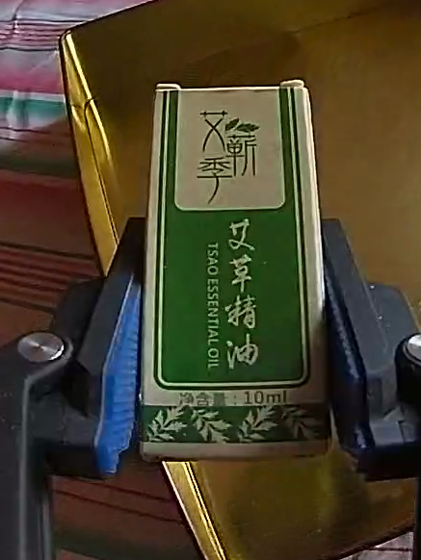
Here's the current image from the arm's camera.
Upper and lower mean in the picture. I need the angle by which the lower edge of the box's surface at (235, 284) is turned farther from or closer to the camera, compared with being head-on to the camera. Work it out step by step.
Normal (right, down, forward): x=-0.08, y=-0.25, z=-0.96
Result: Closer to the camera by 14 degrees.
